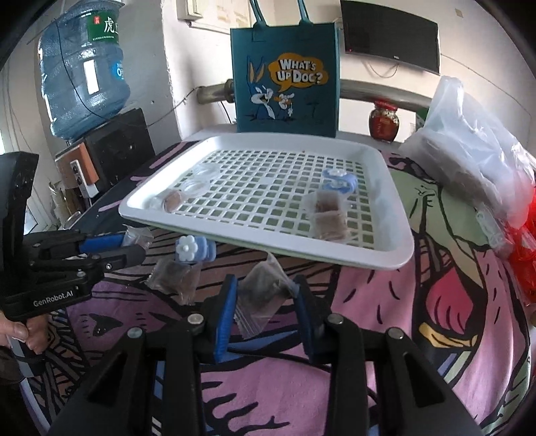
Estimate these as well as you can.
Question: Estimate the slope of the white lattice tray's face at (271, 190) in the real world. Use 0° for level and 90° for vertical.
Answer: 0 deg.

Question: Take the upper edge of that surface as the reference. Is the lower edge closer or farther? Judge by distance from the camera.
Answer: Closer.

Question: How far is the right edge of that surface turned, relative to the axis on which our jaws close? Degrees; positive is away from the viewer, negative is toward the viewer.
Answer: -4

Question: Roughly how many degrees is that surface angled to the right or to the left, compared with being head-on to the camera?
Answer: To the left by 5 deg.

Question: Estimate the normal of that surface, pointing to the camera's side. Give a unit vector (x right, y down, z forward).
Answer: (-0.06, -0.77, -0.64)

